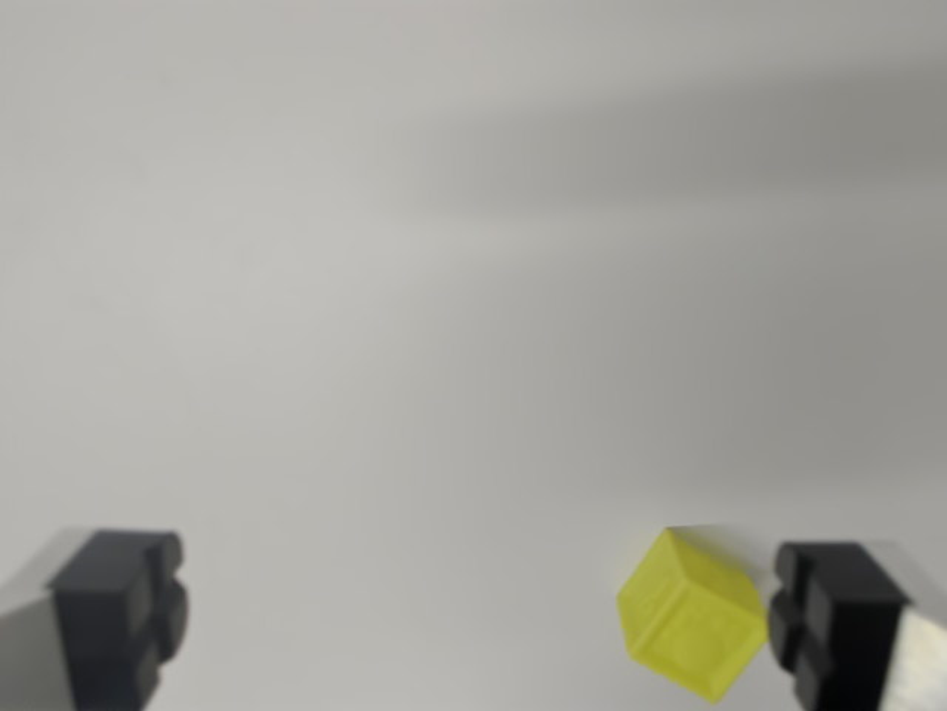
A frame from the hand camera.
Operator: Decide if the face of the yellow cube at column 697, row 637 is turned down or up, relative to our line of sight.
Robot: Down
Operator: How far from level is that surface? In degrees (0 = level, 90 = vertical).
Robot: 1 degree
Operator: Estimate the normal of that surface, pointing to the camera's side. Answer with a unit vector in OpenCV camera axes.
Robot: x=-0.08, y=0.25, z=-0.97
